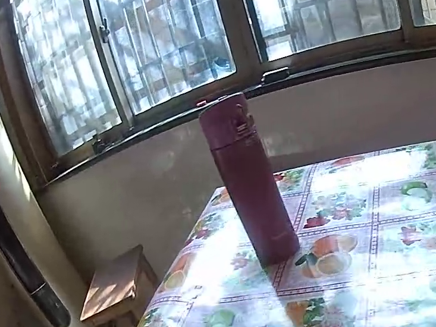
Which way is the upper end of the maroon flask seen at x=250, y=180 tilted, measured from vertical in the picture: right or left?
Left
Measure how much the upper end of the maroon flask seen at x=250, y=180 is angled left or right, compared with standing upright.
Left by 1 deg
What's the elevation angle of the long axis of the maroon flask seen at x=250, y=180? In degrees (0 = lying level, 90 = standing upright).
88 deg
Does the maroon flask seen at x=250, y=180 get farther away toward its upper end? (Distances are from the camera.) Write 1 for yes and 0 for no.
0
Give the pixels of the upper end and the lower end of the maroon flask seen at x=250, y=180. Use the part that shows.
x=218, y=100 and x=285, y=260
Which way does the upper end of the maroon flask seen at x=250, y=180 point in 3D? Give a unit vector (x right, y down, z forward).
x=-0.40, y=-0.87, z=-0.29
